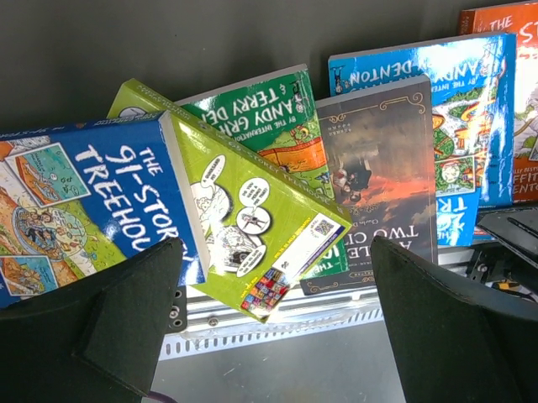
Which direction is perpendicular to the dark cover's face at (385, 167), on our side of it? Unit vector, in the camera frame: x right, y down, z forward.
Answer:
[0.01, 0.53, -0.85]
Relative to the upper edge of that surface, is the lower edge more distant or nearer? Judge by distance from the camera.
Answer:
more distant
